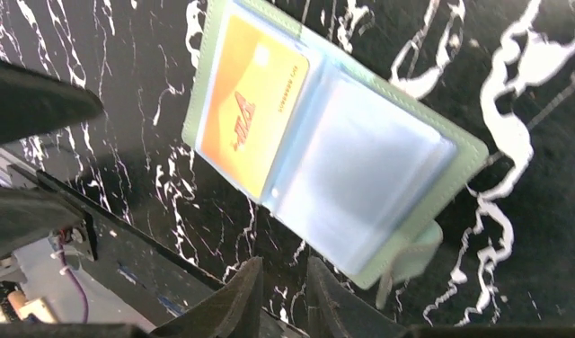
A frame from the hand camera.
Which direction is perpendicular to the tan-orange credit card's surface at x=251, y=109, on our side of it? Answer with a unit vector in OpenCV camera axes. [-0.59, 0.25, -0.77]
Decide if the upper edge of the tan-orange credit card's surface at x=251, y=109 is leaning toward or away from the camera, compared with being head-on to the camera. Toward
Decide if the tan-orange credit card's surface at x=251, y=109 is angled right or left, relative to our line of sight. Left
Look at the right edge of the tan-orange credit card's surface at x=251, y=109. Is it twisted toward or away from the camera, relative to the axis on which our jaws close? Toward
